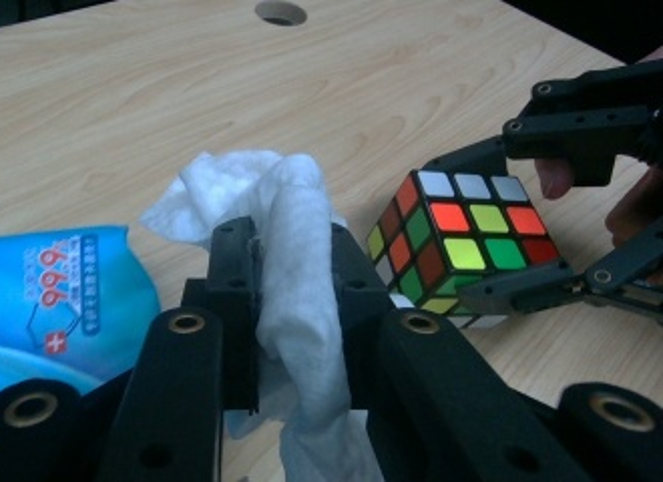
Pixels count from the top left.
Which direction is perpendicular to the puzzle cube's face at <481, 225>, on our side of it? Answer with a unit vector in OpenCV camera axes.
[0.29, -0.56, -0.78]

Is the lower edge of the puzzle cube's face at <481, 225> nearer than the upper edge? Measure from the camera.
Yes

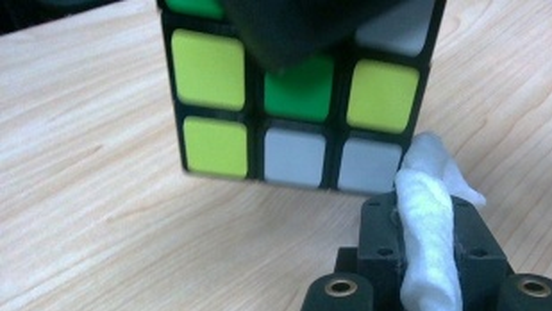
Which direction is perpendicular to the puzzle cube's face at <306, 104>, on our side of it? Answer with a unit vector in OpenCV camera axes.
[-0.17, 0.51, -0.85]

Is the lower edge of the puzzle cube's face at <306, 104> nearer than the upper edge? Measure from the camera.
No

